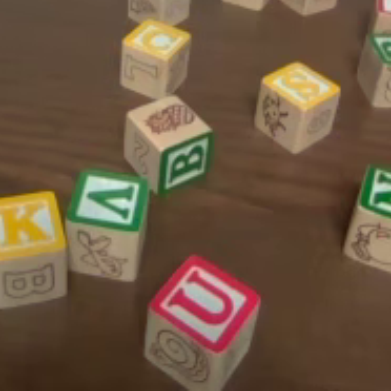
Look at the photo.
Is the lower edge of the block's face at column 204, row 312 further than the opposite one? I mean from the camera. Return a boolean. False
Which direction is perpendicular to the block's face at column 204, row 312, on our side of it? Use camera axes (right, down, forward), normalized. x=0.09, y=-0.69, z=-0.72
